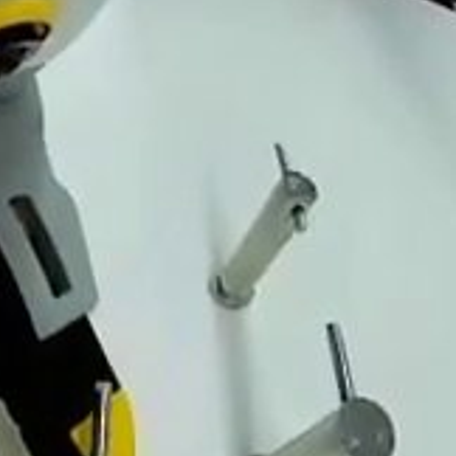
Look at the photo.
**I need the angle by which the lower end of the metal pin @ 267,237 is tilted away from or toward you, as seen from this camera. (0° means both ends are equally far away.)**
away by 43 degrees

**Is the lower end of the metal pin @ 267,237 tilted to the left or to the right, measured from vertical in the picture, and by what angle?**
left by 34 degrees

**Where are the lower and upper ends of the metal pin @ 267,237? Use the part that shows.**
220,304 and 312,169

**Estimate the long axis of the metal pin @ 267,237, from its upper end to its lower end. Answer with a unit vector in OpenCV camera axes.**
x=-0.37, y=0.62, z=0.69

